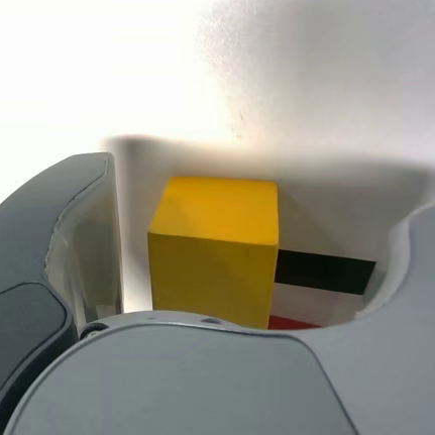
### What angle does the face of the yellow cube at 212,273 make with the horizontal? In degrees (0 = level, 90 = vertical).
2 degrees

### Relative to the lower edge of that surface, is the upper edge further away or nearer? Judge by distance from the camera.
Nearer

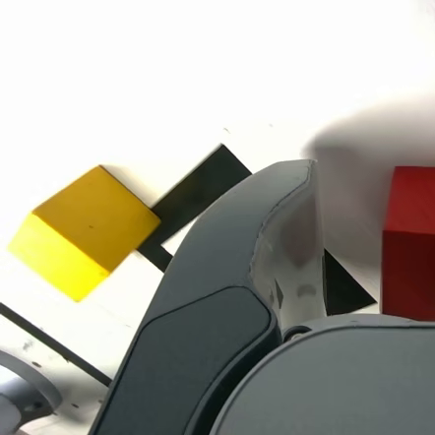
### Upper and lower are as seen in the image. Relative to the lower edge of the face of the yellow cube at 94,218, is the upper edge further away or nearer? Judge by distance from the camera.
Further away

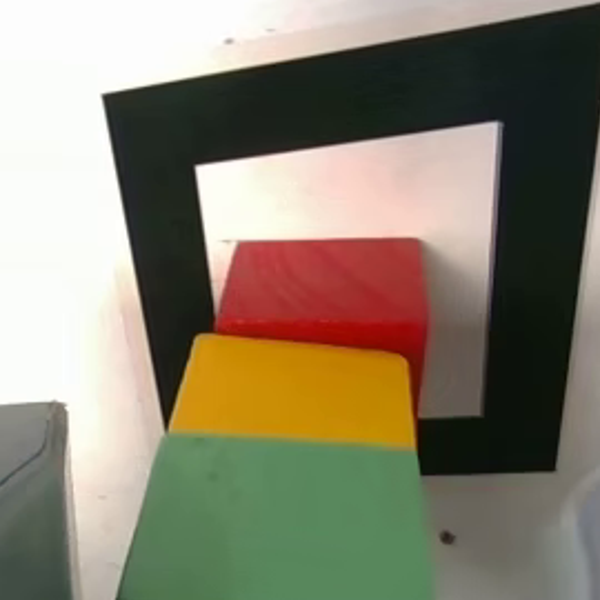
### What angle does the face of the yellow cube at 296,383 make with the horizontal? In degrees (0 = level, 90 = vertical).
87 degrees

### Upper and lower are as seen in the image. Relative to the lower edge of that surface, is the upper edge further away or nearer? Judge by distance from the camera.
Further away

